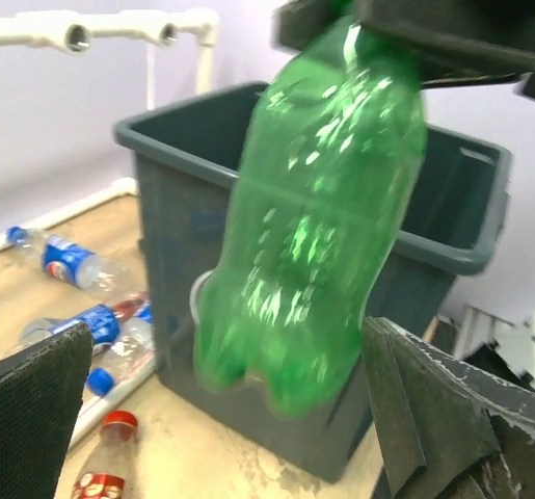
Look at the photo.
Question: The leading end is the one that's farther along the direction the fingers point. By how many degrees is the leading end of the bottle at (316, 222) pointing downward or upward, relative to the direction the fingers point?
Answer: up by 49 degrees

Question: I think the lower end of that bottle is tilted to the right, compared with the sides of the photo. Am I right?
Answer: no

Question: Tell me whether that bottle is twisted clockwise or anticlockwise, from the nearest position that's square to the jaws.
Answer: clockwise

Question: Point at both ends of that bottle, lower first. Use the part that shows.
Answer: (262, 408) and (374, 21)

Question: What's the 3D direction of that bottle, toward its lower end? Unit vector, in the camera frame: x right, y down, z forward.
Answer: (-0.27, 0.96, 0.10)

